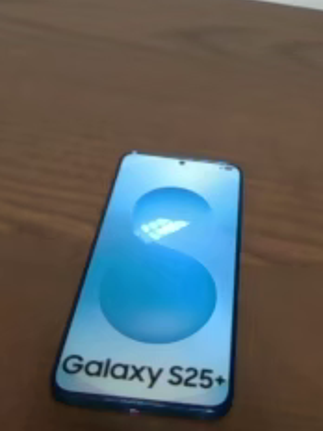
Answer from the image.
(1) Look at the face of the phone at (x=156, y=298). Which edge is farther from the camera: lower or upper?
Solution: Upper
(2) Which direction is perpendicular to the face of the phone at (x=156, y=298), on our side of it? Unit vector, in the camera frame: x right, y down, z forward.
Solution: (0.05, -0.72, -0.70)
